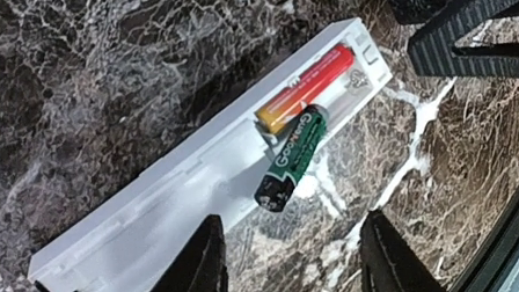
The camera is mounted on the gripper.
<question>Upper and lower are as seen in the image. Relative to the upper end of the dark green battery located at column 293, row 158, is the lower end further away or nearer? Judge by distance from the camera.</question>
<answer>nearer</answer>
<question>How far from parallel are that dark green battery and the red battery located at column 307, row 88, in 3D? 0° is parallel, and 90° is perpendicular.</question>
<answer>23°</answer>
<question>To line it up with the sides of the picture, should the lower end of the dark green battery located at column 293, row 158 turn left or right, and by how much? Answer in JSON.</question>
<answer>{"turn": "right", "degrees": 29}</answer>
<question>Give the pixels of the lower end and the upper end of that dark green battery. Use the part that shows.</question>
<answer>column 264, row 208 and column 321, row 107</answer>
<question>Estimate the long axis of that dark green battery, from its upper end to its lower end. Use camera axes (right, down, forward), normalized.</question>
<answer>x=-0.47, y=0.74, z=-0.49</answer>
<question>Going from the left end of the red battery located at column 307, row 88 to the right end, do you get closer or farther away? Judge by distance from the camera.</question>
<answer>farther away</answer>
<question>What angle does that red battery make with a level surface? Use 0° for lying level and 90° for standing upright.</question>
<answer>0°</answer>
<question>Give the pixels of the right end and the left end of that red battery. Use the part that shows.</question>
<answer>column 349, row 50 and column 264, row 125</answer>
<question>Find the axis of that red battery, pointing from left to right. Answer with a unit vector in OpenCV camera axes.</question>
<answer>x=0.73, y=-0.64, z=0.22</answer>
